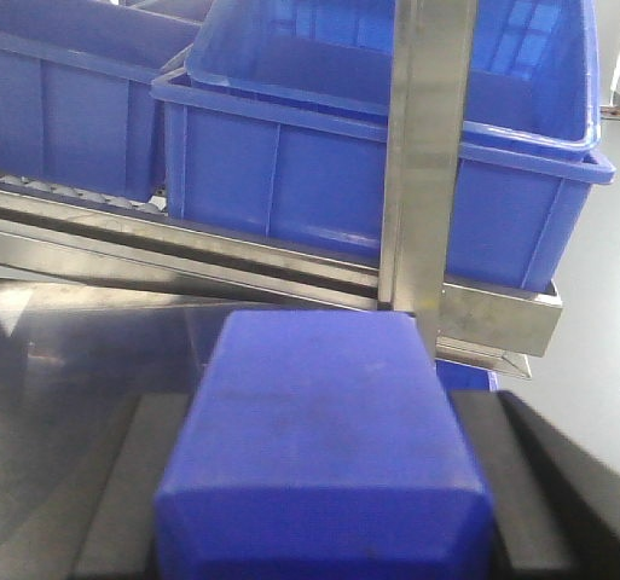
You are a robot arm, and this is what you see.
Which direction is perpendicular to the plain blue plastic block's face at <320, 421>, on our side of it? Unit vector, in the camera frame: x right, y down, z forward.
[-0.02, -0.91, -0.40]
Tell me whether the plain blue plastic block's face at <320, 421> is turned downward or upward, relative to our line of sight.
Up.
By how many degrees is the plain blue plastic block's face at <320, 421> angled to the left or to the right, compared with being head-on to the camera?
2° left.
